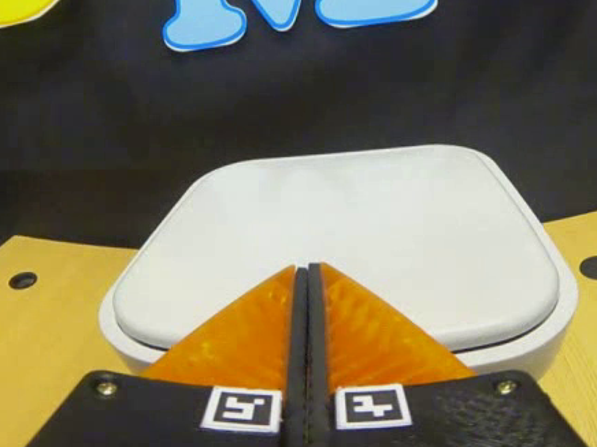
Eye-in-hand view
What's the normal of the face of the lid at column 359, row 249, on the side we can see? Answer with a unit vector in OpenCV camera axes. x=-0.11, y=-0.84, z=-0.53
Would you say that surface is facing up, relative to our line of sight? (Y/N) Y
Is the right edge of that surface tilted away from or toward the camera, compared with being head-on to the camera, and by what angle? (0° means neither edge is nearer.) 5° toward the camera
